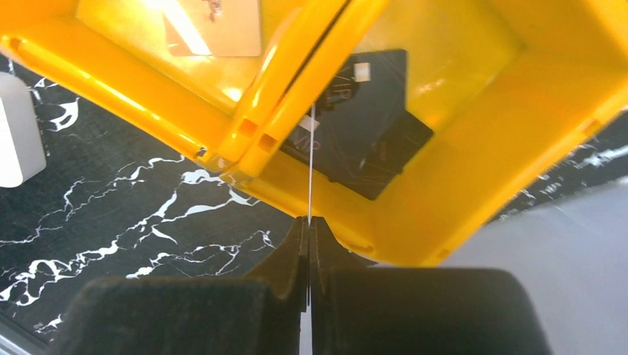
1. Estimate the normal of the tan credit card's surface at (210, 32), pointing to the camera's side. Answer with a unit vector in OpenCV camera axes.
[0.05, 0.51, -0.86]
